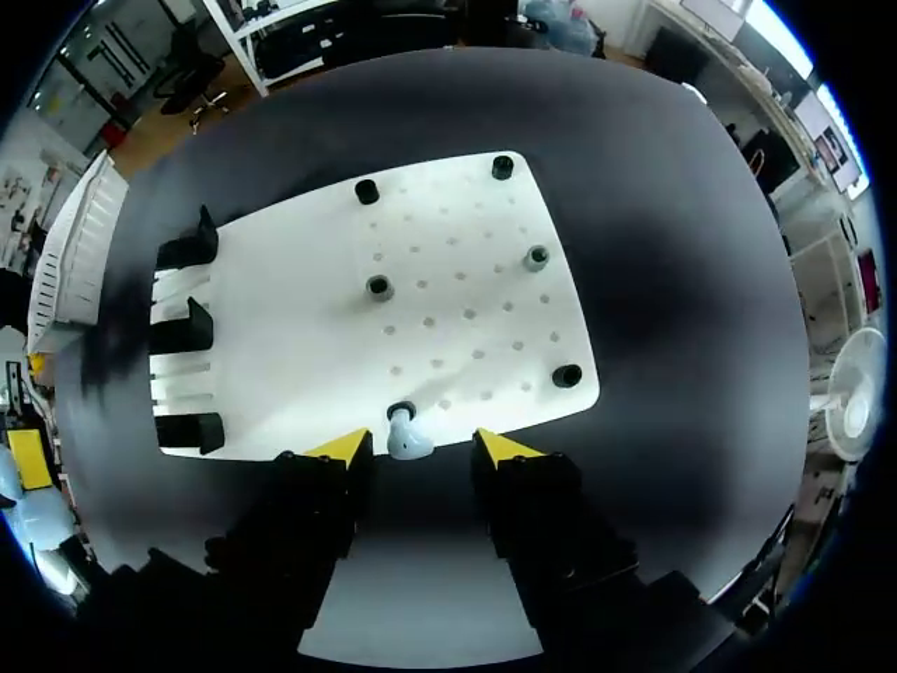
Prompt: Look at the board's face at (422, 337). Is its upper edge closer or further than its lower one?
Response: Further.

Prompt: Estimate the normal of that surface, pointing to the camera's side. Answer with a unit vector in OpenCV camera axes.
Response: [0.00, -0.15, -0.99]

